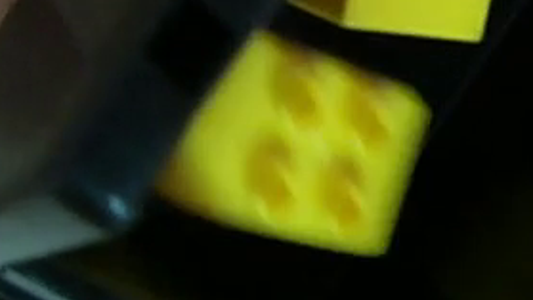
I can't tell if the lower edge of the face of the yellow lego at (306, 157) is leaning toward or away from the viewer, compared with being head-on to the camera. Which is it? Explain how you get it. Normal (right, down, forward): x=0.42, y=0.27, z=-0.87
Result: Away.
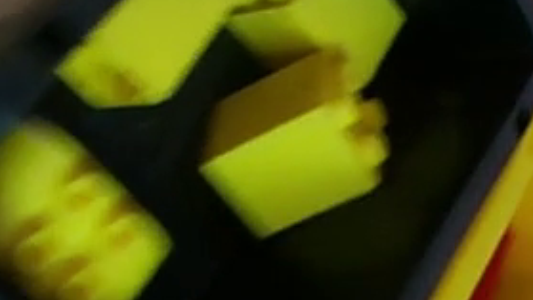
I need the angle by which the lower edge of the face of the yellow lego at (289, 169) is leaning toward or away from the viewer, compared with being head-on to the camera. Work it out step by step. Normal (right, down, forward): x=-0.05, y=0.56, z=-0.83
Result: 35° away.
